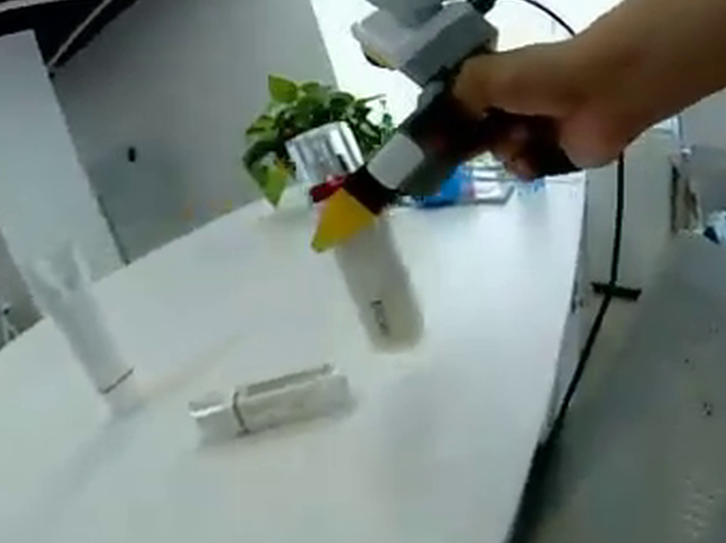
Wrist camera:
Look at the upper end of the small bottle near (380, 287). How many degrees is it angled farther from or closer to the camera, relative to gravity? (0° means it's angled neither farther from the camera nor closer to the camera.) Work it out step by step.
Ends: upper (356, 225); lower (402, 349)
Axis, lower to upper (right, down, forward): (-0.33, -0.91, -0.26)
Up: (-0.19, -0.93, -0.31)
Result: Farther by 3°

